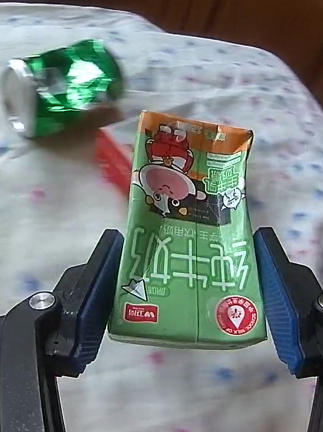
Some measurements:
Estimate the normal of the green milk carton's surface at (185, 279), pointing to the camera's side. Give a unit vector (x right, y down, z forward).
x=0.11, y=-0.52, z=-0.85

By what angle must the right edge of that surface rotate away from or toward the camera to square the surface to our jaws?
turn it toward the camera by 9°

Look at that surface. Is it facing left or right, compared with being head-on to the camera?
right

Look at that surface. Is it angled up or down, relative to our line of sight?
up

